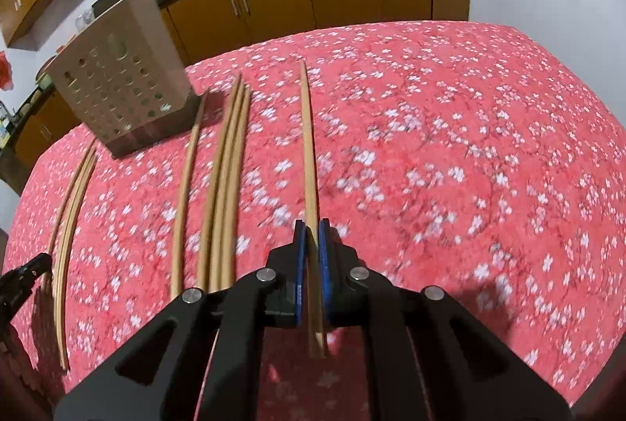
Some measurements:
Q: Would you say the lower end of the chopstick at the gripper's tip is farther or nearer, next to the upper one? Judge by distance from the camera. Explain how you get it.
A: Ends: lower (317,357); upper (305,59)
Axis, upper to lower (right, down, forward): (0.04, 0.87, -0.49)
Result: Nearer.
